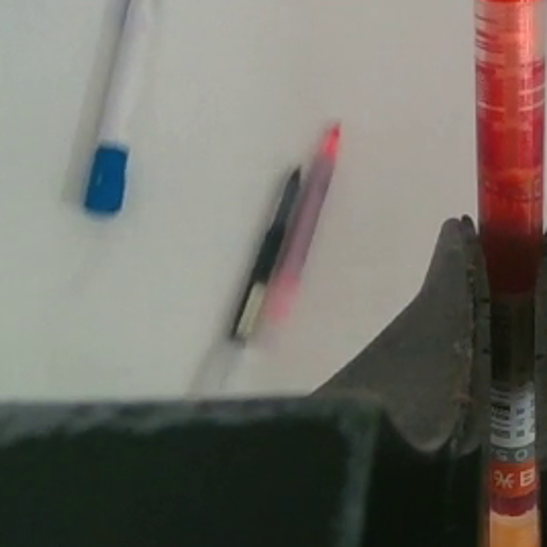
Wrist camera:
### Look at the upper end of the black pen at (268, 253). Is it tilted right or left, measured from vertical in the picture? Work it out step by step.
Ends: upper (298, 168); lower (236, 342)
Result: Right

